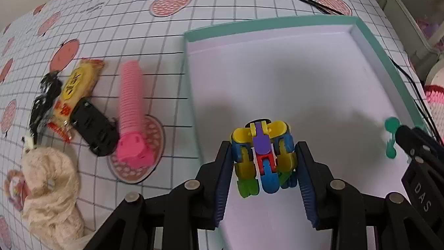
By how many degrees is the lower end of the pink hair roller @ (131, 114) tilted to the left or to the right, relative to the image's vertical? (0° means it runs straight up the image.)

to the right by 2 deg

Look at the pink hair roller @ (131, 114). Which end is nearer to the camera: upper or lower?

the lower end

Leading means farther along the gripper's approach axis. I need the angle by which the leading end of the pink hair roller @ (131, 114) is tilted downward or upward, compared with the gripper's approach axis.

upward by 47 deg

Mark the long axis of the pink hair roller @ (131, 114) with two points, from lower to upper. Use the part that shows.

(136, 168) and (131, 60)

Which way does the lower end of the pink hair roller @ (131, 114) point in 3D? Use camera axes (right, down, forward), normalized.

(0.26, 0.89, -0.37)

